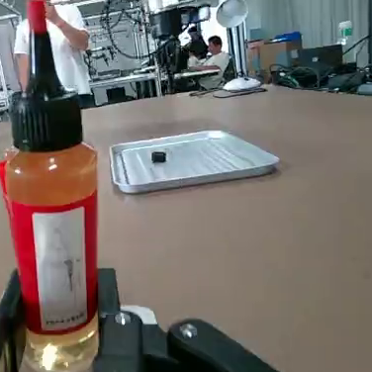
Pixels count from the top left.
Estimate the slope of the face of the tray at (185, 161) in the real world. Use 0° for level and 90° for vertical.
1 degree
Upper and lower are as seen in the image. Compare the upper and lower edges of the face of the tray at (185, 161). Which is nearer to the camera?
the lower edge
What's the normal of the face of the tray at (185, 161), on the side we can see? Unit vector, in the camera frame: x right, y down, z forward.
x=-0.10, y=-0.95, z=-0.30
